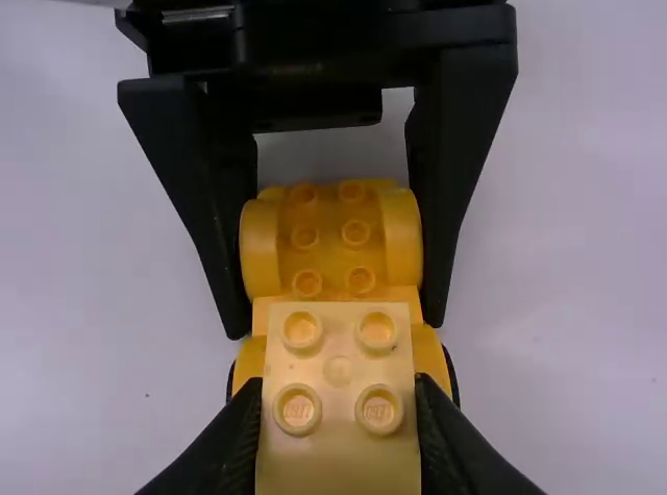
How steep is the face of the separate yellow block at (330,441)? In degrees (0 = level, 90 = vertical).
5 degrees
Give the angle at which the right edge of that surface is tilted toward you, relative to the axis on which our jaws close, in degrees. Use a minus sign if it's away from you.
-1
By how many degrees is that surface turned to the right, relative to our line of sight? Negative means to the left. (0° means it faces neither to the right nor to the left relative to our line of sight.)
0
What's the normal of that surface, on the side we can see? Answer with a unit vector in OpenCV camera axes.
(0.00, -0.39, -0.92)
